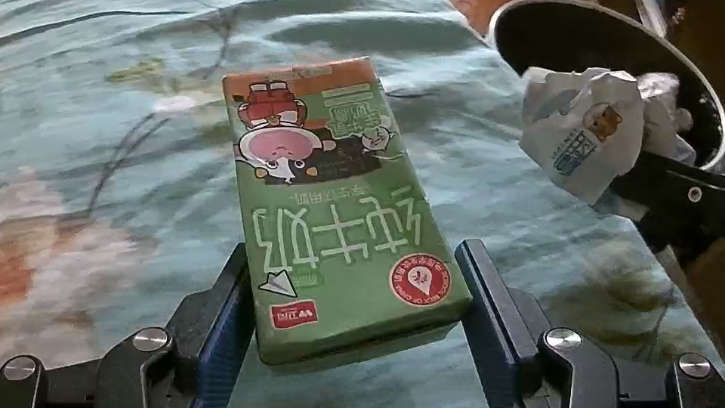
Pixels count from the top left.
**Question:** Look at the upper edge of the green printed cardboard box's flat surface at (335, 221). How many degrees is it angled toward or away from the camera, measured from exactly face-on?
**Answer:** away by 30 degrees

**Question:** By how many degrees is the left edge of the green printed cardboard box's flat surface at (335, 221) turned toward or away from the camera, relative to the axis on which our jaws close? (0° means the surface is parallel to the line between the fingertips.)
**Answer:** toward by 4 degrees

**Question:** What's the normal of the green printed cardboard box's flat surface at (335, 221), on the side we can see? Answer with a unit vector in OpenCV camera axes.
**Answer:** x=0.09, y=-0.54, z=-0.84

